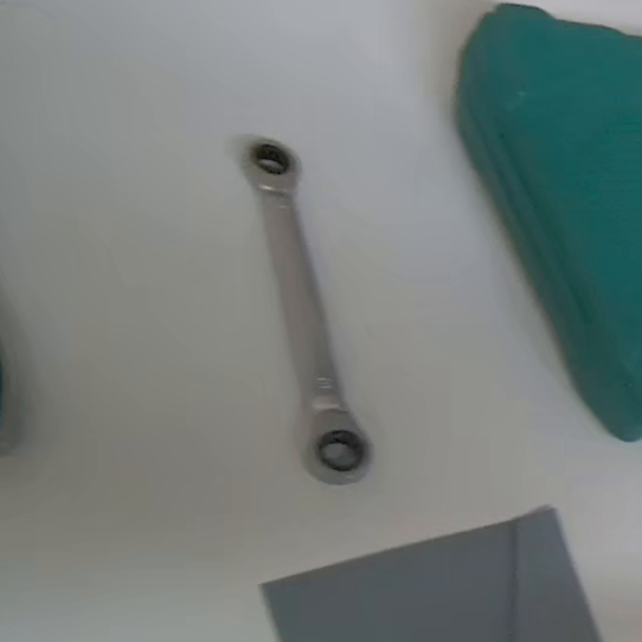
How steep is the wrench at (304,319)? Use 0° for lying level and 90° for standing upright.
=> 1°.
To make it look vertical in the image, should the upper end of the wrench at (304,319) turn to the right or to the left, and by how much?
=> Turn it 13° right.
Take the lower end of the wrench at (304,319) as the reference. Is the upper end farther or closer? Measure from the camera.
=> Farther.
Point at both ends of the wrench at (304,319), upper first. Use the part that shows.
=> (263,139) and (342,482)
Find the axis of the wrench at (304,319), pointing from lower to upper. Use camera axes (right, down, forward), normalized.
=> x=-0.14, y=-0.86, z=0.49
